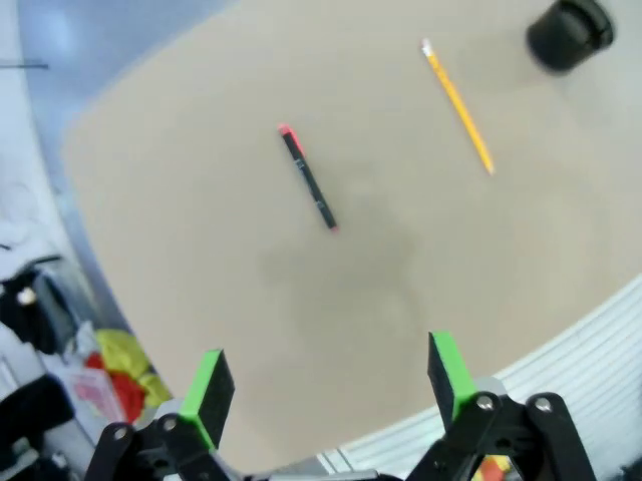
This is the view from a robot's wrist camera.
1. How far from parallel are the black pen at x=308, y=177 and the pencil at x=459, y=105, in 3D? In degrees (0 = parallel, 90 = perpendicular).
1°
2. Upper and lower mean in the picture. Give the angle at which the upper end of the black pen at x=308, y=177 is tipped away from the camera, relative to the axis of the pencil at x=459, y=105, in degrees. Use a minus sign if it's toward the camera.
0
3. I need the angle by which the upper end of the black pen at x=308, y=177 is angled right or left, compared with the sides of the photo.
left by 26°
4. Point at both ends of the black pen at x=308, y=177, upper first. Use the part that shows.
x=283, y=124 and x=334, y=231
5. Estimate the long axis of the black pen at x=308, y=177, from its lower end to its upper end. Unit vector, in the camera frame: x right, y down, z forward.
(-0.43, -0.90, -0.02)
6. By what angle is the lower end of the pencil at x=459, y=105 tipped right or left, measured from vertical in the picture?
right by 29°
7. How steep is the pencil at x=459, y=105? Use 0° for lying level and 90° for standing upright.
0°
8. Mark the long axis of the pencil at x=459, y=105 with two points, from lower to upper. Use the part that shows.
x=493, y=173 and x=421, y=41
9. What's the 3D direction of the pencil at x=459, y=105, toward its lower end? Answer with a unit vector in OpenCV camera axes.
(0.44, 0.90, 0.02)
